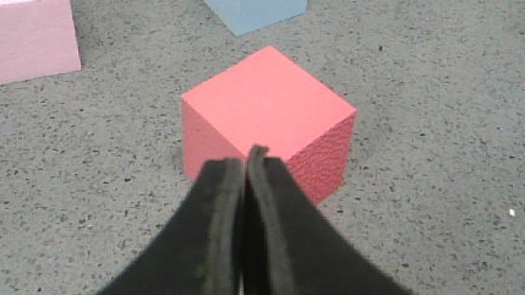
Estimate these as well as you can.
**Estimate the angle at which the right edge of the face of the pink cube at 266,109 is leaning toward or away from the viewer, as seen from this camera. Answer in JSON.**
{"direction": "away", "degrees": 6}

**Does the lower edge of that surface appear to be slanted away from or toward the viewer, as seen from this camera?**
toward

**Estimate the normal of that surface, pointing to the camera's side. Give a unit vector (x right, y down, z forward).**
[0.07, -0.64, -0.76]

